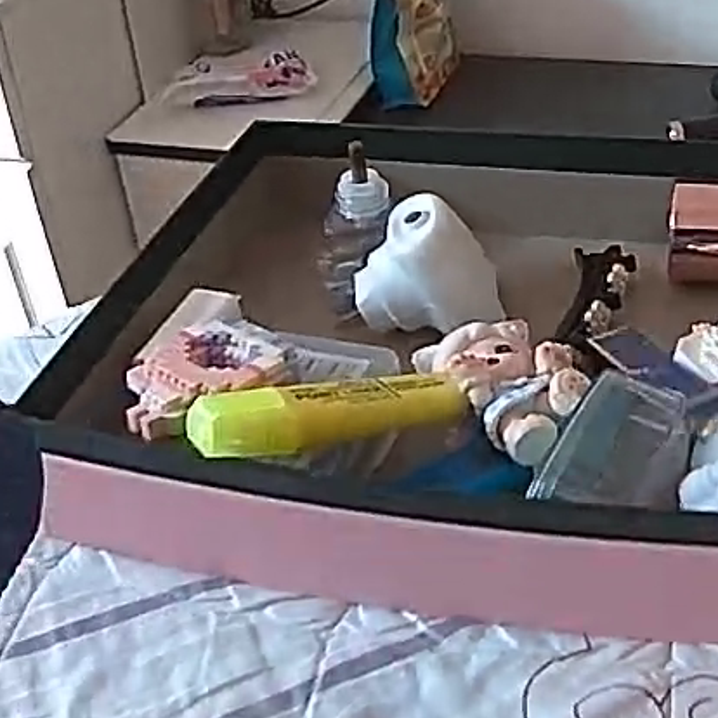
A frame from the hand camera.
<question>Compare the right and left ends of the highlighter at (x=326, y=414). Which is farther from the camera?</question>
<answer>The right end</answer>
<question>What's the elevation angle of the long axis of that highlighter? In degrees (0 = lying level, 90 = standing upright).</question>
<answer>20 degrees</answer>
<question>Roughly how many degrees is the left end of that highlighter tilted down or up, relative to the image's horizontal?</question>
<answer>Down by 9 degrees</answer>
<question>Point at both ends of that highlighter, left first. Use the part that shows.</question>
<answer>(x=185, y=434) and (x=467, y=391)</answer>
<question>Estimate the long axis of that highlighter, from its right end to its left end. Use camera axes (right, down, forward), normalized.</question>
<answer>(-0.83, 0.11, -0.54)</answer>
